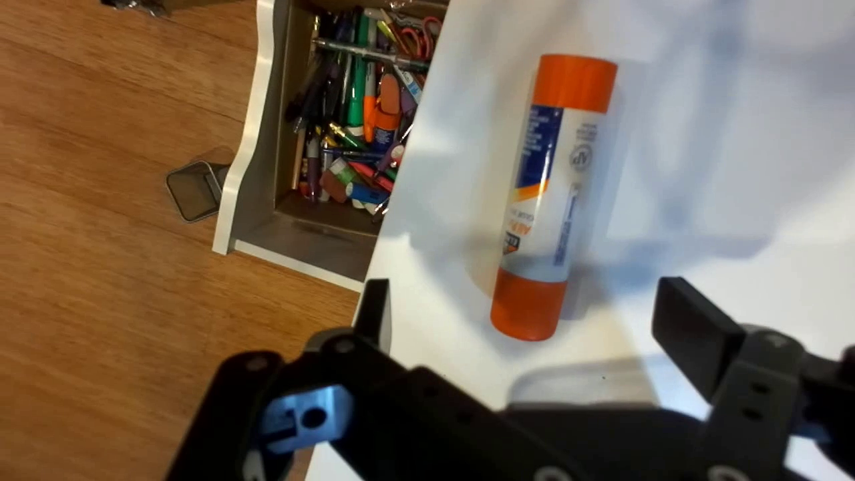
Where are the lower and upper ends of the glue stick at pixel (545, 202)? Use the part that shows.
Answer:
(514, 338) and (579, 55)
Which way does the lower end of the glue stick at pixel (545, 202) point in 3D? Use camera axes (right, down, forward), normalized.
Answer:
(-0.16, 0.96, 0.25)
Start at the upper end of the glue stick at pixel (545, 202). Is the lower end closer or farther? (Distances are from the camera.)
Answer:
farther
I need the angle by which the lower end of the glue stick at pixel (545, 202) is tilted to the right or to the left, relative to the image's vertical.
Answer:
to the left by 13°
